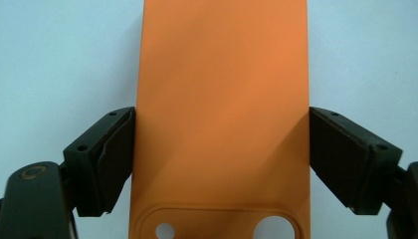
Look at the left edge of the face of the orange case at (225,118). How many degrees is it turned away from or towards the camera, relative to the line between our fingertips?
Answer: towards by 2°
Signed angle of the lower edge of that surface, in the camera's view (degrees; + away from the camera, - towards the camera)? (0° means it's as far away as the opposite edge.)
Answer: -7
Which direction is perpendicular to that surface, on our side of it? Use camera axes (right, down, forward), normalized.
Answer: [0.04, -0.11, -0.99]
